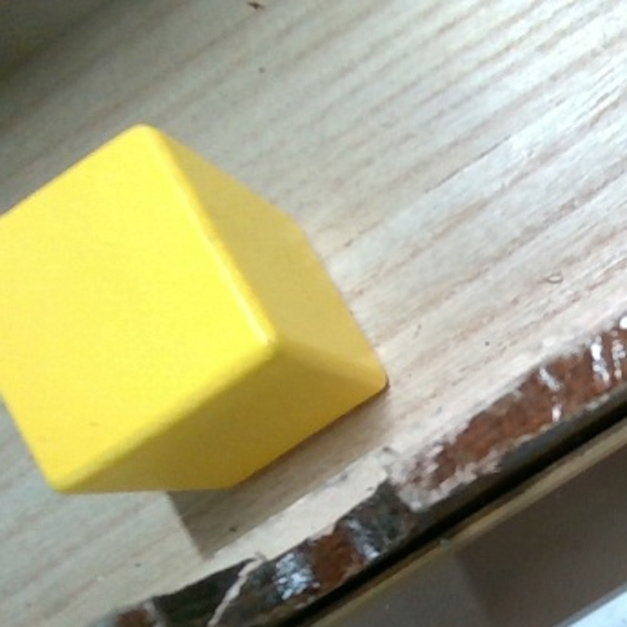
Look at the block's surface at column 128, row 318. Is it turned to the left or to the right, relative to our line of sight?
to the left
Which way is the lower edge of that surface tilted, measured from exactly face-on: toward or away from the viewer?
toward the viewer
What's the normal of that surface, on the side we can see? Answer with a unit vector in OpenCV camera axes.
x=-0.45, y=-0.22, z=-0.86
